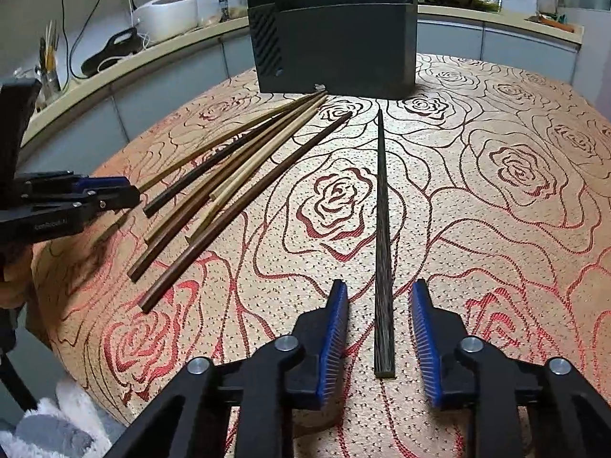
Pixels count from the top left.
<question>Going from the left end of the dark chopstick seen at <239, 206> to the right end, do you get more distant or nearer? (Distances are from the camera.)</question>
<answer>more distant</answer>
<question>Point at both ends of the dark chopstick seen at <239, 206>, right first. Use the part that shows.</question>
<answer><351, 113> and <142, 310></answer>
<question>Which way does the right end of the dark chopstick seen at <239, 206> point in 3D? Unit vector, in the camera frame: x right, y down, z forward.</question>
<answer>x=0.55, y=-0.65, z=0.53</answer>
